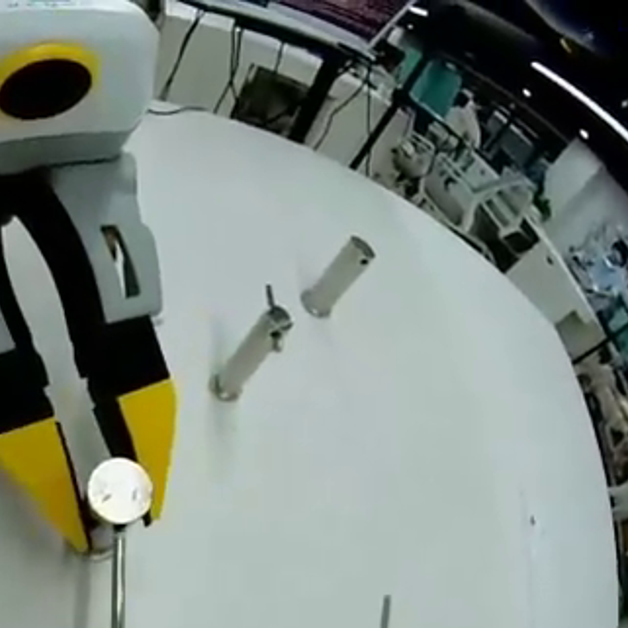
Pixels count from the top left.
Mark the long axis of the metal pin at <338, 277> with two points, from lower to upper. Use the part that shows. <310, 312> and <366, 242>
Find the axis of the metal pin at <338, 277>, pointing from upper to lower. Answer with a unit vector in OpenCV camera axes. [-0.54, 0.62, 0.56]
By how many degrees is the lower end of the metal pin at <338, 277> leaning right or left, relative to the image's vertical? 39° left
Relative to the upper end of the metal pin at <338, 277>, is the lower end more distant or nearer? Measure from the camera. more distant
